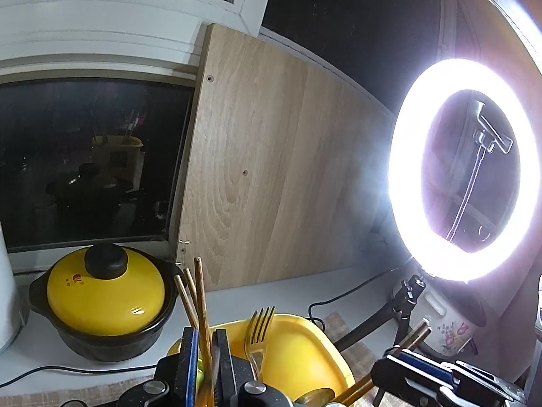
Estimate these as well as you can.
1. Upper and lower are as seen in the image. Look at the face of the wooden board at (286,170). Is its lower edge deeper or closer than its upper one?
Deeper
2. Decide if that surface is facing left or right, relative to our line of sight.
Right
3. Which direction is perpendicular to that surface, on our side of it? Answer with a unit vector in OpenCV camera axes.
x=0.62, y=0.33, z=-0.72
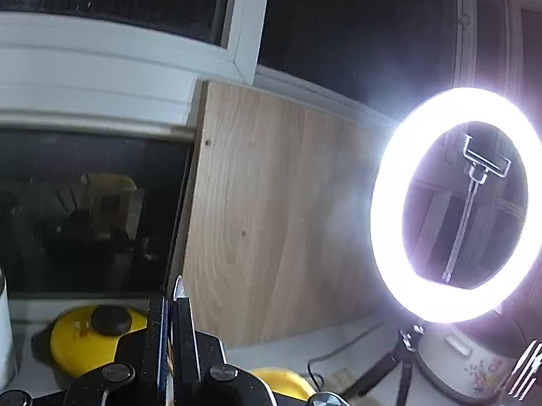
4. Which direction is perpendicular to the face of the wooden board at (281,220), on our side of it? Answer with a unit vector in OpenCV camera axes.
x=0.60, y=0.21, z=-0.77
